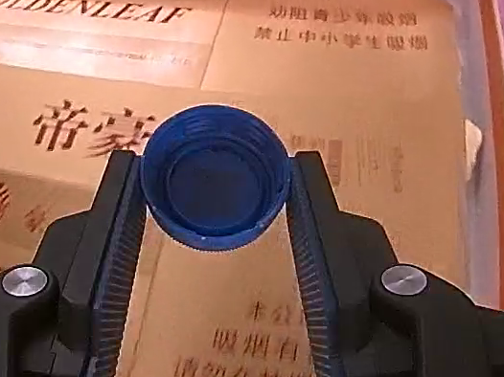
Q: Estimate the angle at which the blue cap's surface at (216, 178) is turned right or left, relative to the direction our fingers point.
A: Left by 4 degrees
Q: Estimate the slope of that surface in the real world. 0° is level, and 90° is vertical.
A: 27 degrees
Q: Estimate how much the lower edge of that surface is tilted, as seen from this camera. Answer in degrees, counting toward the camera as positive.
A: 1
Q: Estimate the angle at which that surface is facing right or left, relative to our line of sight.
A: Left by 4 degrees
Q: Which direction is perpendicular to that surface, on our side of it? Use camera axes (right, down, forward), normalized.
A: (-0.01, -0.01, -1.00)
